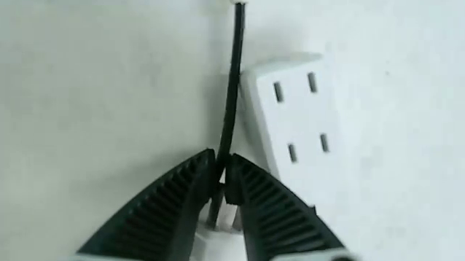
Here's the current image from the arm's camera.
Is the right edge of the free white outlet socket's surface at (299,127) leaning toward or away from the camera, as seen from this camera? away
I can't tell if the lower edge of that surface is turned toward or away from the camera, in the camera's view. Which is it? away
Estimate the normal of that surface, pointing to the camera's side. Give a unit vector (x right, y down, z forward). x=0.25, y=0.16, z=-0.96
